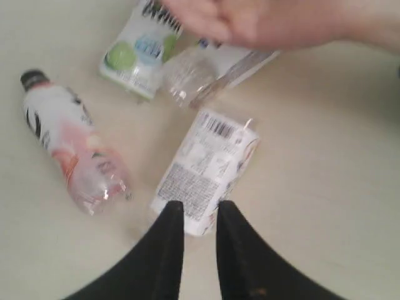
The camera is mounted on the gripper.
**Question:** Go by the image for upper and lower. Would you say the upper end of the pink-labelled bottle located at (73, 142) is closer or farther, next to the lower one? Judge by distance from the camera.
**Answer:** Farther.

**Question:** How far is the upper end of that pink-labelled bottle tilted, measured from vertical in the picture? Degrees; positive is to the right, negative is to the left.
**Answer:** -31

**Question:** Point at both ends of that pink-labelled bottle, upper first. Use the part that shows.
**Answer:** (29, 70) and (112, 208)

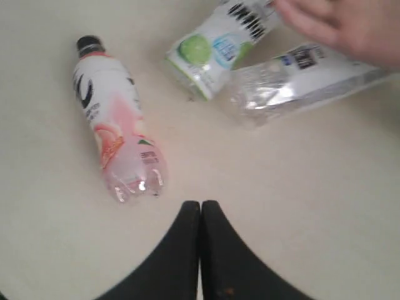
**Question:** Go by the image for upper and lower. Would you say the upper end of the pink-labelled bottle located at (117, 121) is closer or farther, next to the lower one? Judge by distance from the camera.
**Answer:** Farther.

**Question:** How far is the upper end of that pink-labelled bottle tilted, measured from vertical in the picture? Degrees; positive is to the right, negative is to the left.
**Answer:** -18

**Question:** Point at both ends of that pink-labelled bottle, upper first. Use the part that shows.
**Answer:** (88, 35) and (143, 200)

